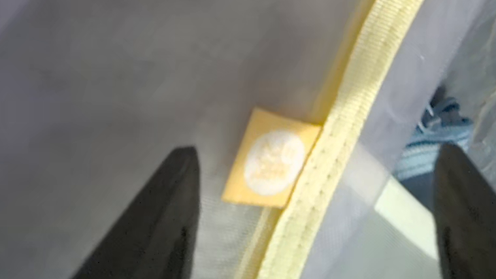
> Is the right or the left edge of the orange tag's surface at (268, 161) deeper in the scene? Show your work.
Normal (right, down, forward): [0.34, 0.56, -0.76]
Result: The right edge
